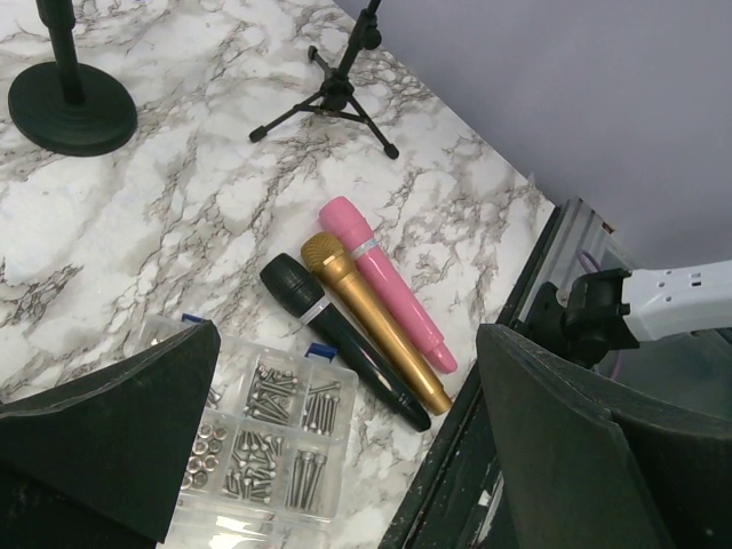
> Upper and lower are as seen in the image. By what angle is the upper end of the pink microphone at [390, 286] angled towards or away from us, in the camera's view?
3 deg towards
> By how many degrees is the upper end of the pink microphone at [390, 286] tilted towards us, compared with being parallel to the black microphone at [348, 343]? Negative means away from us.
-6
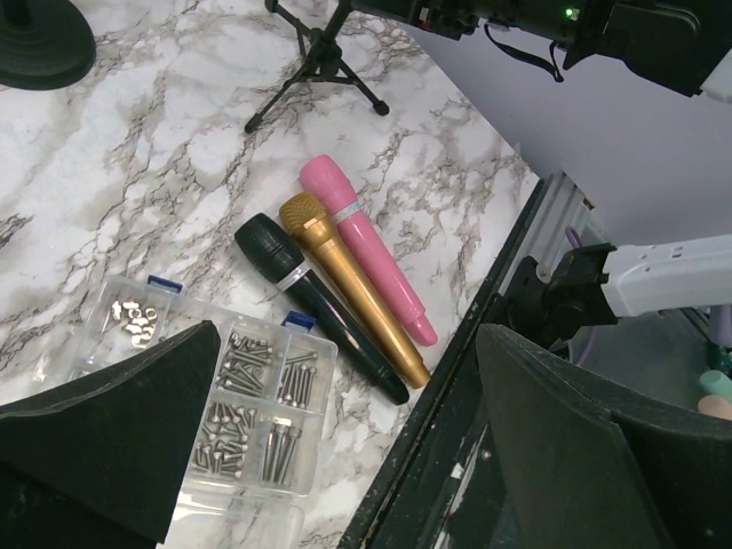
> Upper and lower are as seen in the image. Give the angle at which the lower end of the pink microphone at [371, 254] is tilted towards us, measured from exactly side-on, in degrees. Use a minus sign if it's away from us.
-5
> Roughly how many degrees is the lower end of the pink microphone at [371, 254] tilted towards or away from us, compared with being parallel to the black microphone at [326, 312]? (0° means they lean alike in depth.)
6 deg towards
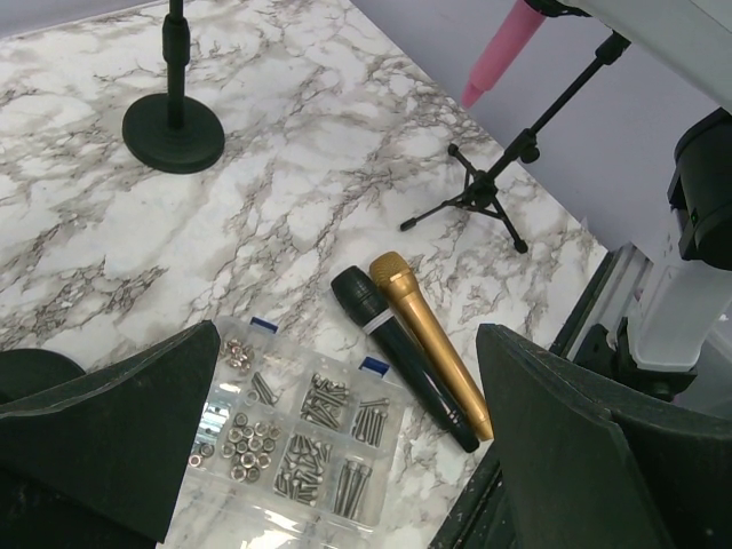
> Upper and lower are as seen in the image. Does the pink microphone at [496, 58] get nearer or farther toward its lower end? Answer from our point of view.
Farther
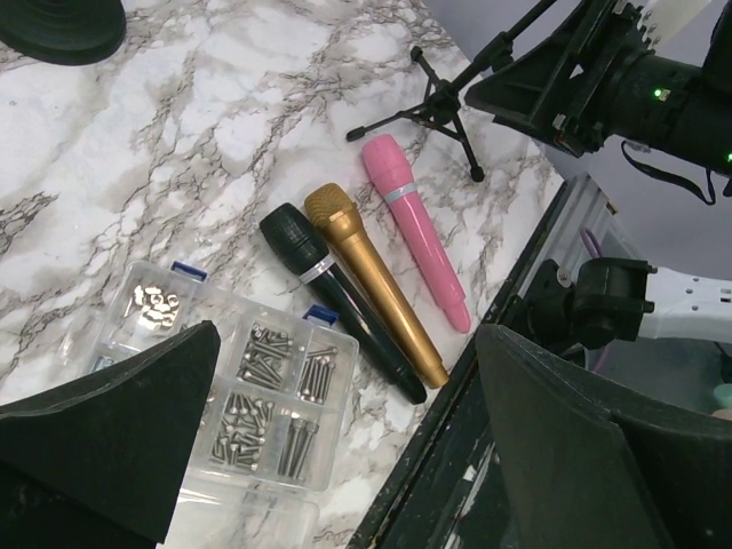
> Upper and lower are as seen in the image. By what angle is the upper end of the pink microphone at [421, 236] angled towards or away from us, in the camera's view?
1 deg towards
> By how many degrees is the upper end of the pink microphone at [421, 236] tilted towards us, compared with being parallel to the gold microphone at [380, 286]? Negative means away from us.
-7
